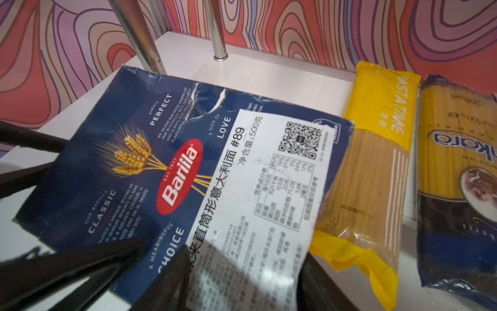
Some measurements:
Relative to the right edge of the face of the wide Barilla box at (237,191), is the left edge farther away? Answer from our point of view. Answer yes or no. Yes.
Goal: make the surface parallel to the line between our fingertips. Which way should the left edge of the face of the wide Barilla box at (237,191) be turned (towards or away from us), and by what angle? Turn it towards us by 13 degrees.
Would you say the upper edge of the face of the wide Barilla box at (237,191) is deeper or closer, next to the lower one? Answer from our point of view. Deeper.
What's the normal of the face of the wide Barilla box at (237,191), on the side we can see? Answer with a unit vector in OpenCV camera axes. x=-0.18, y=-0.43, z=-0.88
